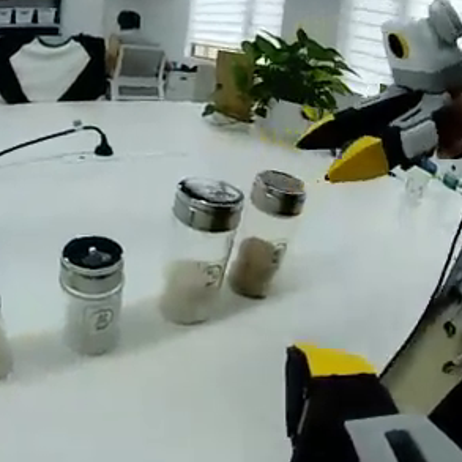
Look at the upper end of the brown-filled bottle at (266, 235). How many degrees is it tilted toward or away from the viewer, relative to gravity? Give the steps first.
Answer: Ends: upper (284, 172); lower (245, 296)
Axis, lower to upper (right, down, forward): [0.24, -0.87, -0.43]
Up: [0.23, -0.85, -0.48]
Result: 3° away.
